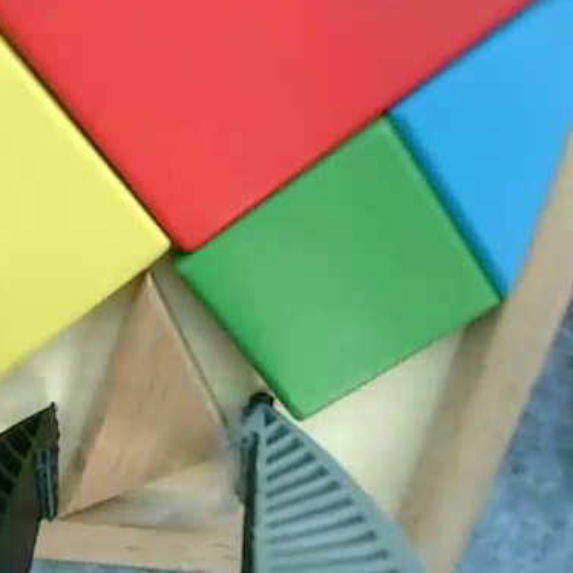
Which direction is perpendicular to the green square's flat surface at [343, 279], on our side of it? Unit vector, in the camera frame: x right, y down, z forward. x=0.23, y=0.32, z=-0.92
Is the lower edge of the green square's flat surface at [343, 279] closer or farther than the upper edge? farther
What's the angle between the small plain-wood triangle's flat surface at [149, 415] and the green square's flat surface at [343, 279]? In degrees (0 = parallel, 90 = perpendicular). 0°
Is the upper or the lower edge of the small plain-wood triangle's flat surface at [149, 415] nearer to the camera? upper
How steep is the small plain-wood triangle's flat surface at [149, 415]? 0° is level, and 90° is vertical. 5°
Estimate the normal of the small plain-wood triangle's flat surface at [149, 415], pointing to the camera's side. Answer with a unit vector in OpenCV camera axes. x=0.22, y=0.32, z=-0.92
